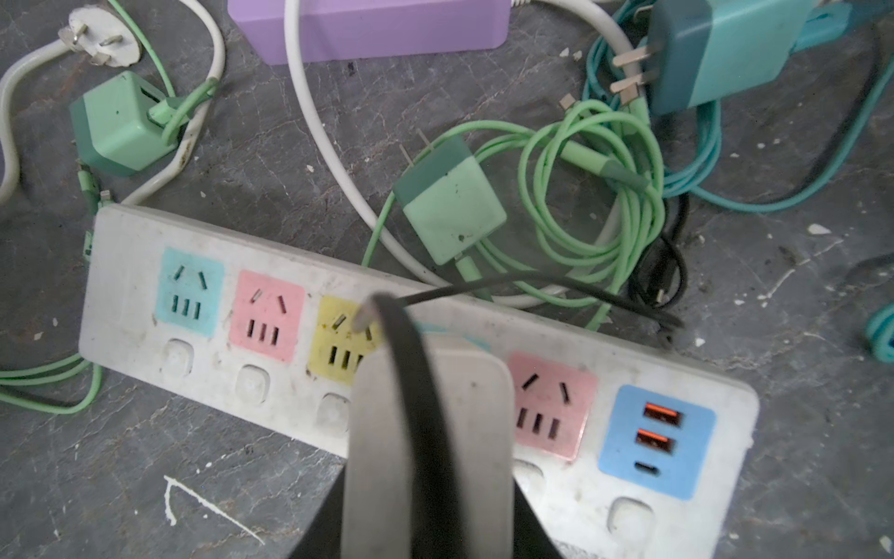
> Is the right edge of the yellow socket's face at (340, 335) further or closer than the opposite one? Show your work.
Normal (right, down, forward): [-0.12, 0.04, -0.99]
Result: Closer.
